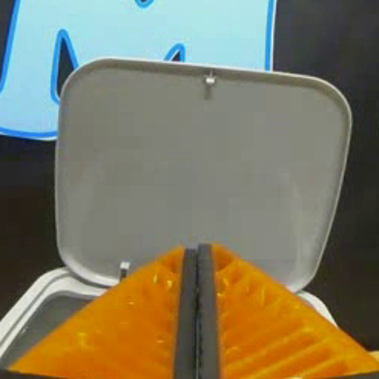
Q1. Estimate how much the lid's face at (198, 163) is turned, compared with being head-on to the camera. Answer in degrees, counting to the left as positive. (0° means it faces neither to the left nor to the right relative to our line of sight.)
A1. 1

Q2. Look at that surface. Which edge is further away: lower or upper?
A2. The lower edge.

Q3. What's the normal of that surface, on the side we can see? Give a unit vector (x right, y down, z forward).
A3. x=-0.04, y=0.40, z=-0.91

